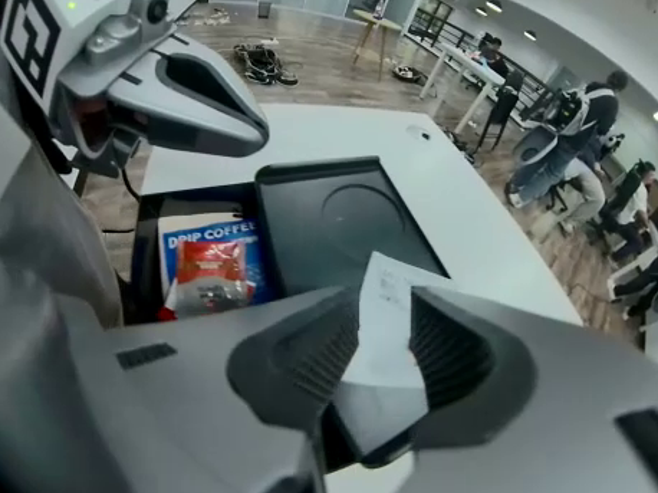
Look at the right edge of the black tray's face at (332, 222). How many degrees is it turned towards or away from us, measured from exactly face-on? 12 deg away from us.
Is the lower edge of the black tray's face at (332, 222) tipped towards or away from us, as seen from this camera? Towards us.
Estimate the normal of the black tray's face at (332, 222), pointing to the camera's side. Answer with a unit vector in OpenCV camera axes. (0.16, -0.39, -0.91)
